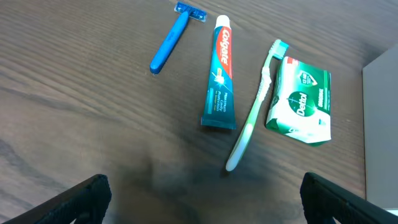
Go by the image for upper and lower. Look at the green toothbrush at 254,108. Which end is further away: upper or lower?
the upper end
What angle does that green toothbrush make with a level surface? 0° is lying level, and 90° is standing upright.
1°
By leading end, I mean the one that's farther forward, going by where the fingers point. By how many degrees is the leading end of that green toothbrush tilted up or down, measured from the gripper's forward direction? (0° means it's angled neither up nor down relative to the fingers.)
up by 32°
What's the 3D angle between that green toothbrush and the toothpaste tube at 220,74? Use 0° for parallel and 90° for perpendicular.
20°
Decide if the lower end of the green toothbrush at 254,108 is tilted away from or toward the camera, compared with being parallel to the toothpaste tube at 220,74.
toward the camera
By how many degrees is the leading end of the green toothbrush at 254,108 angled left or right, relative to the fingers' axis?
right by 26°
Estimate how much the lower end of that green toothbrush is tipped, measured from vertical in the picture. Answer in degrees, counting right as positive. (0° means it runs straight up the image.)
-18
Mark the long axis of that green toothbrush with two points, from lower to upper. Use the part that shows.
233,173 and 277,39
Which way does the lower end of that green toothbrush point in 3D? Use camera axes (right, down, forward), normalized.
(-0.39, 0.78, -0.49)
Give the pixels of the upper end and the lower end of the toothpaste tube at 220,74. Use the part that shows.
224,15 and 217,128
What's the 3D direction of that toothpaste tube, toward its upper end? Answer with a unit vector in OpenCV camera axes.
(0.10, -0.92, 0.37)
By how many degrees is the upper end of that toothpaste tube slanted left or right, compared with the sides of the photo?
right by 4°
